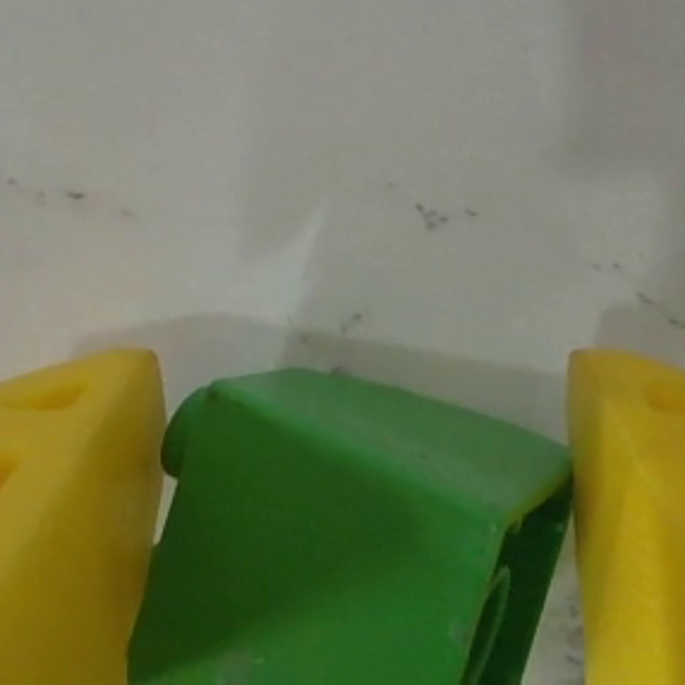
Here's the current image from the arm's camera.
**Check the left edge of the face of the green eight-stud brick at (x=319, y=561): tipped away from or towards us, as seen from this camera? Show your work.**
Normal (right, down, forward): [-0.41, 0.07, -0.91]
Result: Away.

